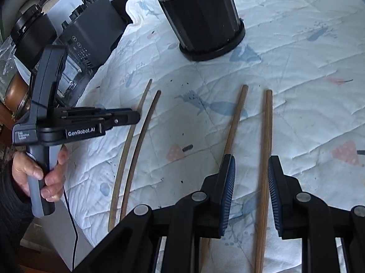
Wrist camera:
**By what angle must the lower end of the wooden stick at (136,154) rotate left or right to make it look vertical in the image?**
turn it 16° right

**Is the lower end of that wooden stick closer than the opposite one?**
yes

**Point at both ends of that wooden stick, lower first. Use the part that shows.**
(121,221) and (159,90)

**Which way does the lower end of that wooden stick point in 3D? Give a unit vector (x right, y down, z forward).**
(-0.24, 0.90, -0.36)

